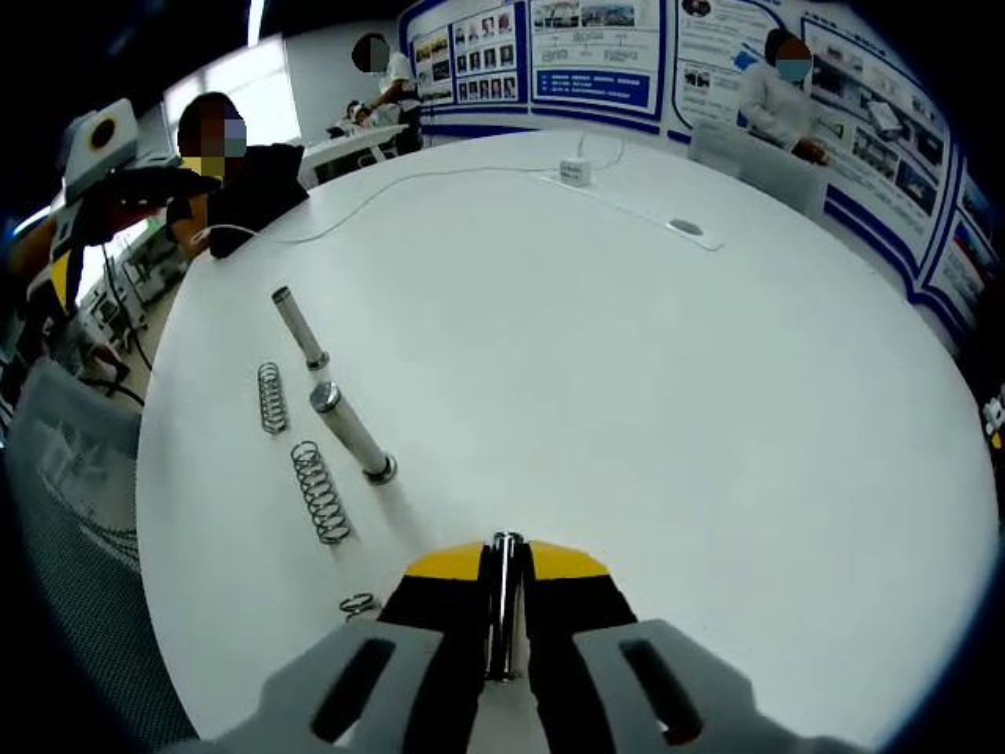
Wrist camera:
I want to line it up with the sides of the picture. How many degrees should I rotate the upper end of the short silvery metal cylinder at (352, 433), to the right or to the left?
turn it 38° to the right

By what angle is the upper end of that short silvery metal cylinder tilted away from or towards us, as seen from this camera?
51° towards us

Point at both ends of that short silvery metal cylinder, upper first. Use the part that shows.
(316, 385) and (390, 479)

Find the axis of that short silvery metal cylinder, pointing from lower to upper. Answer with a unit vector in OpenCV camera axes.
x=-0.05, y=-0.64, z=-0.76

